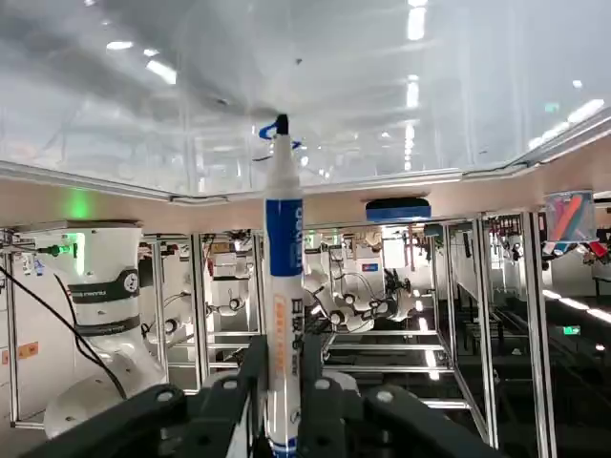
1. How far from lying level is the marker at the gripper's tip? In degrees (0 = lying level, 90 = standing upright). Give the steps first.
Ends: upper (281,114); lower (284,457)
Axis, lower to upper (right, down, forward): [0.00, -1.00, -0.09]
Up: [0.07, 1.00, -0.02]
Result: 82 deg
